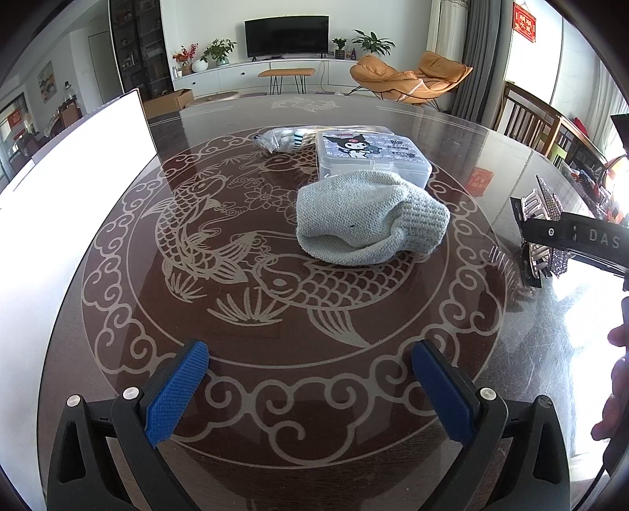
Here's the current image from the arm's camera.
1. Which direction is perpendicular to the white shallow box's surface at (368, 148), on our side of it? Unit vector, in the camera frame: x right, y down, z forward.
[0.01, -0.58, -0.82]
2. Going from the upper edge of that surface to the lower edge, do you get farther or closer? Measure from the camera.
closer
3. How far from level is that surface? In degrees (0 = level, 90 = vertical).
3 degrees
